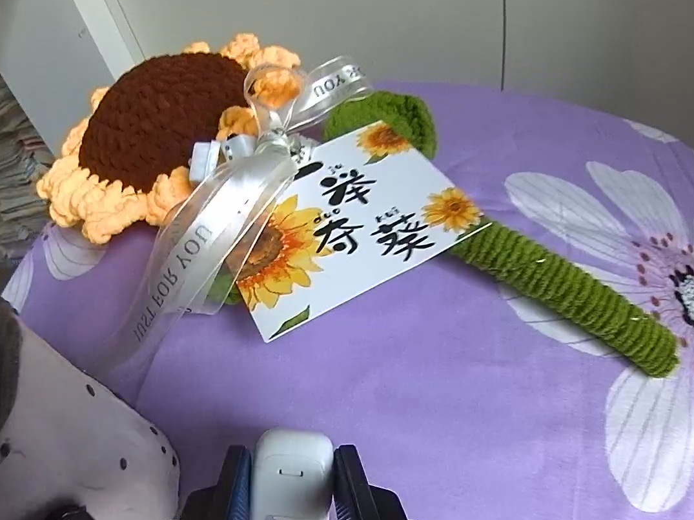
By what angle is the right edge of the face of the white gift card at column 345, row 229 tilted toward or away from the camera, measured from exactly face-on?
toward by 8°
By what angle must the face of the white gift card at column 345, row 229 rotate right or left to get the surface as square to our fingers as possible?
turn it right by 16°
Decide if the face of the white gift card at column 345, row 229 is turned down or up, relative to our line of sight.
up
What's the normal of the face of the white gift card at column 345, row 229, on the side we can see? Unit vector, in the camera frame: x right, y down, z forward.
[-0.10, -0.55, -0.83]
